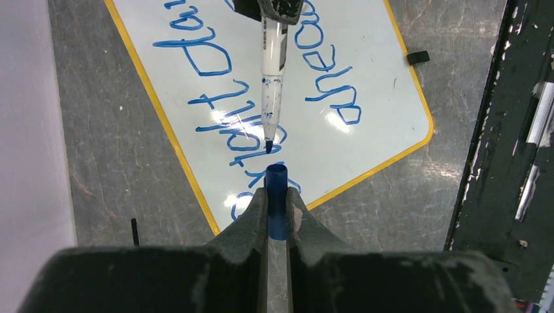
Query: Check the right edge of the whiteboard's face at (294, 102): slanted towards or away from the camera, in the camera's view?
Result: Away.
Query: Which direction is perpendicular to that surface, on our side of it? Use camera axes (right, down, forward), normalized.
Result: x=0.32, y=-0.05, z=-0.95
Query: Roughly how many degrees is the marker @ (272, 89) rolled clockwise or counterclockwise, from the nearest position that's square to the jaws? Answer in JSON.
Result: {"direction": "clockwise", "degrees": 5}
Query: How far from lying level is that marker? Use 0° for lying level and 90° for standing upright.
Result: 13 degrees.
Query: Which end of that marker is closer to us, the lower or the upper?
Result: The upper end.
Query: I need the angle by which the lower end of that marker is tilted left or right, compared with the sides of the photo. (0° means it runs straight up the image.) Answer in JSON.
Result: {"direction": "left", "degrees": 3}
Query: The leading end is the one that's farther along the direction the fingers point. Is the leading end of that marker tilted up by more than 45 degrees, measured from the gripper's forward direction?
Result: Yes.
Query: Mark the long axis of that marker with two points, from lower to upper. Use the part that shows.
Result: (268, 153) and (276, 18)
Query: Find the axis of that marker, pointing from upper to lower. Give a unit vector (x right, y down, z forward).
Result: x=-0.07, y=0.88, z=0.48
